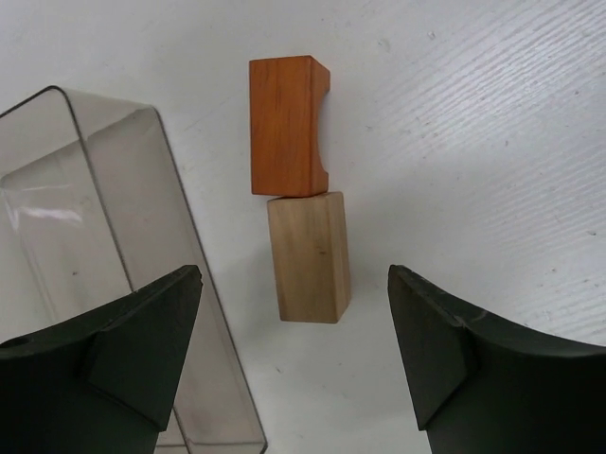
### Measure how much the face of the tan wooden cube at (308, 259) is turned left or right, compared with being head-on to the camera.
Left by 17 degrees.

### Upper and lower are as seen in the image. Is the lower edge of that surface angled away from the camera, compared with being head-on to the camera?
Yep.

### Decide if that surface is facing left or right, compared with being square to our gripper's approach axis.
Left.

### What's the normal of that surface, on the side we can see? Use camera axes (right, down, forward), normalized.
(-0.30, 0.18, -0.94)

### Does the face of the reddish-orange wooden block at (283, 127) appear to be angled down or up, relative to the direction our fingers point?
Up.

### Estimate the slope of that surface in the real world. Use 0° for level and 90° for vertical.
1 degree.

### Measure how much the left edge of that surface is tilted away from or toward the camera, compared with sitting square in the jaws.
Away by 18 degrees.

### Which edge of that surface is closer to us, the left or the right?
Right.

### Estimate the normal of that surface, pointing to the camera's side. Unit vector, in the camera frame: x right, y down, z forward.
(-0.32, 0.18, -0.93)

